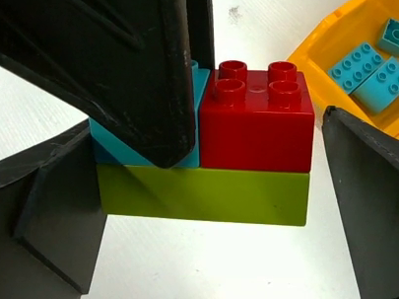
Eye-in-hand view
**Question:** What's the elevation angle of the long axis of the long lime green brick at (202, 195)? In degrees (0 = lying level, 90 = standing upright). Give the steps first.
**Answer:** Ends: left (93, 191); right (309, 199)
Axis, right to left (right, down, forward): (-0.99, -0.03, 0.15)
Up: (0.05, -0.20, -0.98)
Result: 11°

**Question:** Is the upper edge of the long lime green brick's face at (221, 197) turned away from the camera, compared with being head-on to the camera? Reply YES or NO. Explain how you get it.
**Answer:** Normal (right, down, forward): (-0.14, 0.51, -0.85)
Result: NO

